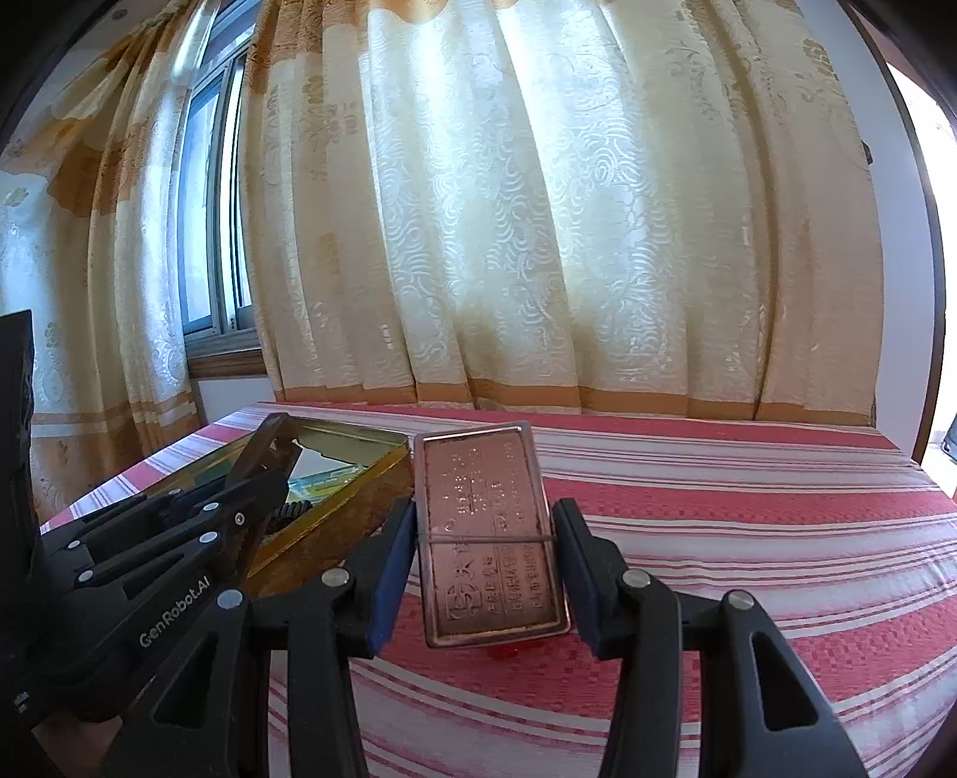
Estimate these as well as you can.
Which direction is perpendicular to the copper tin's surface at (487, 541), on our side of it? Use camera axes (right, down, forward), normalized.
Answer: [-0.05, -0.66, -0.75]
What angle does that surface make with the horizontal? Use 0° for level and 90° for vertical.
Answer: 32 degrees
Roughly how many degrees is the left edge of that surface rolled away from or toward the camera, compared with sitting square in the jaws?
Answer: away by 3 degrees
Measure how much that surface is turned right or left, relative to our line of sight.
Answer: left by 2 degrees
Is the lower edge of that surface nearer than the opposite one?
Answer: yes
